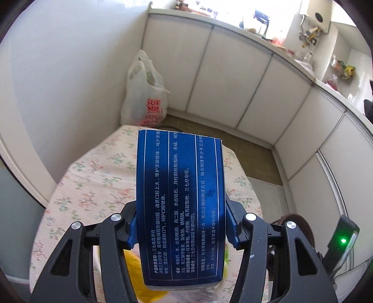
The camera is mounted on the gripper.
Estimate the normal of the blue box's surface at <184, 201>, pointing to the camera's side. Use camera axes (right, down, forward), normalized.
(0.23, -0.25, -0.94)
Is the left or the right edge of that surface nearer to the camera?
left
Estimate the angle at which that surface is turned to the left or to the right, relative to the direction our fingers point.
right by 13 degrees
